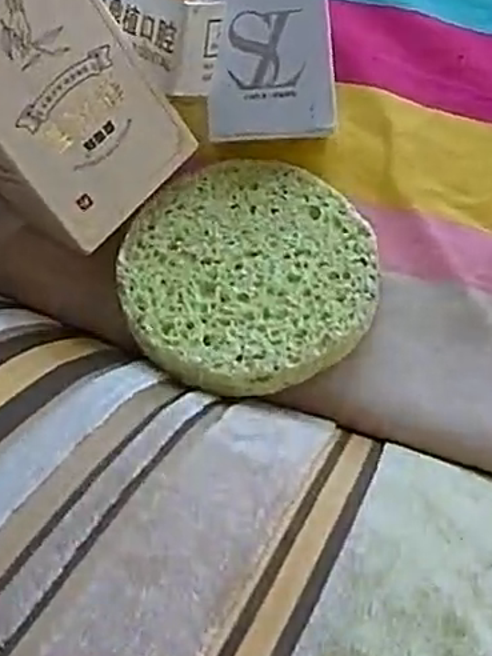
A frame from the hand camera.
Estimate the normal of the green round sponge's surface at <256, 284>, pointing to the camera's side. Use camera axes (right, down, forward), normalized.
[-0.03, -0.46, -0.89]
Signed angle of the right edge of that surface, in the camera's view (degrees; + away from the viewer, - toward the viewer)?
-1
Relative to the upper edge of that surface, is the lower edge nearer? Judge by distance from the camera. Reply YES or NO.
YES
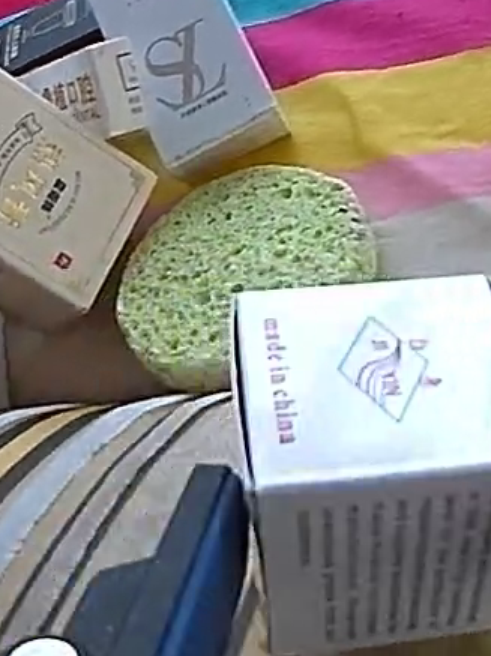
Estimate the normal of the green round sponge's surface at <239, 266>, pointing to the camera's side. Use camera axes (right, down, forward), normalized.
[-0.39, -0.56, -0.73]
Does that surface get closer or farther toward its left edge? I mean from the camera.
farther
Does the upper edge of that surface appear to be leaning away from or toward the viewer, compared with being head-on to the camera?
away from the viewer
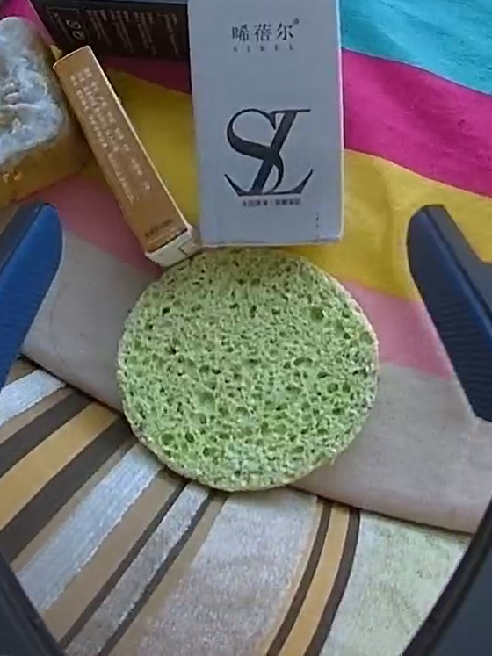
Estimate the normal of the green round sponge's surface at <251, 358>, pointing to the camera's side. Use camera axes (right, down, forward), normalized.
[-0.03, -0.07, -1.00]
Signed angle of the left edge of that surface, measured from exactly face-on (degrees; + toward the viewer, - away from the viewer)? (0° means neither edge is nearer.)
-1
